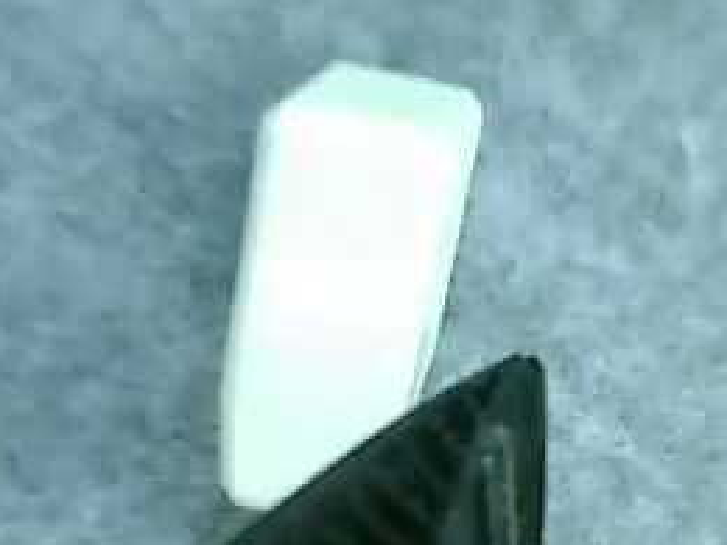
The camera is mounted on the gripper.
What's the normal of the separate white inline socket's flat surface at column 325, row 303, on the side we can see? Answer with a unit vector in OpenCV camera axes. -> (-0.11, 0.23, -0.97)
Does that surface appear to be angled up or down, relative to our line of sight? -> down
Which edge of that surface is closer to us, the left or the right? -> the right edge
